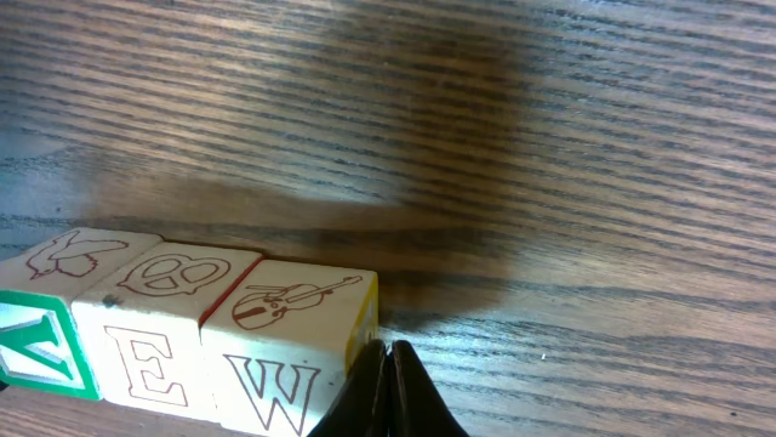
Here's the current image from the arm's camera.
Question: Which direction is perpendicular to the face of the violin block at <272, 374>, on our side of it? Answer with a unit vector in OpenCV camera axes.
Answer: (-0.17, 0.37, -0.91)

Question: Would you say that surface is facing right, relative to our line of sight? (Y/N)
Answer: N

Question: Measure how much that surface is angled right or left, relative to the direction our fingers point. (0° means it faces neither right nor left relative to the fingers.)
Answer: Left by 10 degrees

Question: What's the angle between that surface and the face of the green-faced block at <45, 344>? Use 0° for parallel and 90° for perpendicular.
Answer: 3 degrees

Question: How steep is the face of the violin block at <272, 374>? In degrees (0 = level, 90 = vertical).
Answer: 1 degree

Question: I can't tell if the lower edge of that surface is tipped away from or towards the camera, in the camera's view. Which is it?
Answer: Away

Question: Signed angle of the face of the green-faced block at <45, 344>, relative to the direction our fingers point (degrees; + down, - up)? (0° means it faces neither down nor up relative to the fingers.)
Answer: -4

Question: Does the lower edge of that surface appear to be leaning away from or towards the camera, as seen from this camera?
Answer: Away

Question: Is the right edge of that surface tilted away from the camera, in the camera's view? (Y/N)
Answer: N

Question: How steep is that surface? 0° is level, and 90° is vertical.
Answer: 3 degrees

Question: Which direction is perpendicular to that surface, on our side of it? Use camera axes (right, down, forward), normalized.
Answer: (-0.21, 0.34, -0.92)

